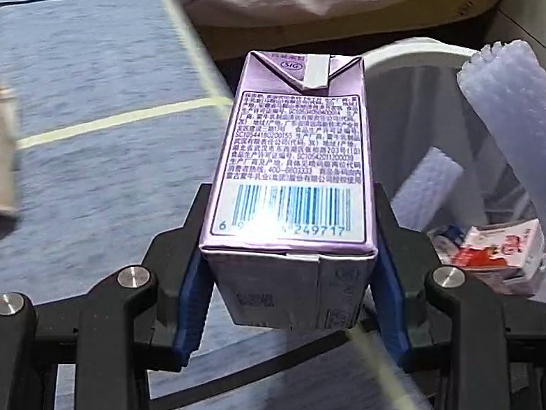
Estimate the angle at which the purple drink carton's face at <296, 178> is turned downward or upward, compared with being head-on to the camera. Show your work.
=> Normal (right, down, forward): x=-0.05, y=-0.46, z=-0.89
Result: up by 31°
